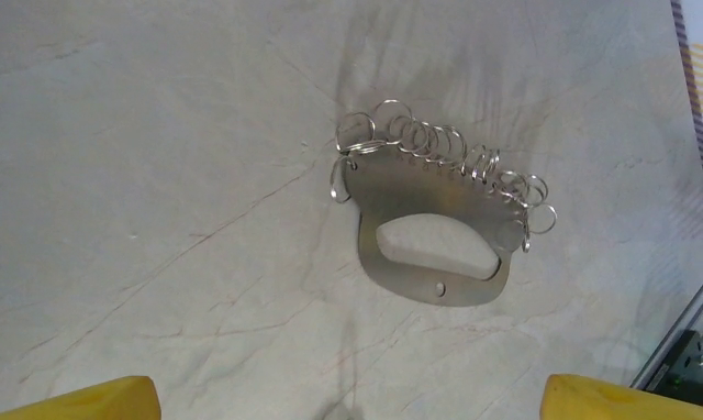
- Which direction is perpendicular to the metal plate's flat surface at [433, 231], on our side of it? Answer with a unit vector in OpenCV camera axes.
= (0.58, -0.09, -0.81)
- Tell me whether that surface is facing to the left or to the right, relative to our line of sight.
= right
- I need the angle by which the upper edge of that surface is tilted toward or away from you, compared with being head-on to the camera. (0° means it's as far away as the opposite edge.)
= 4° away
